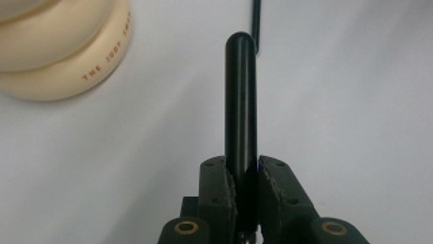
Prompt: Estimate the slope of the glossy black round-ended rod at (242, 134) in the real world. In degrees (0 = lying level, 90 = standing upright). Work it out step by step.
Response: Ends: upper (238, 33); lower (246, 231)
Axis, lower to upper (right, down, forward): (-0.03, -0.97, 0.24)
Up: (0.02, -0.38, -0.92)
Result: 9 degrees.

